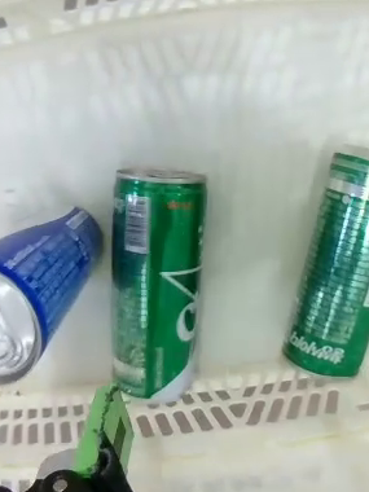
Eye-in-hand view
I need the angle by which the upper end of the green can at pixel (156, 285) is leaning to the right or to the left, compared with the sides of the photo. To the right by 3°.
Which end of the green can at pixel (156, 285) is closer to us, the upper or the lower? The upper end.
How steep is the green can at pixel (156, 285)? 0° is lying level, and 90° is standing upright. 2°.
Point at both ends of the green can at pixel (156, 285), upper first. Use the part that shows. (163, 169) and (151, 401)
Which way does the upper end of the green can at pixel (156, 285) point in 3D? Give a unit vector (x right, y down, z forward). x=0.07, y=-0.96, z=-0.28
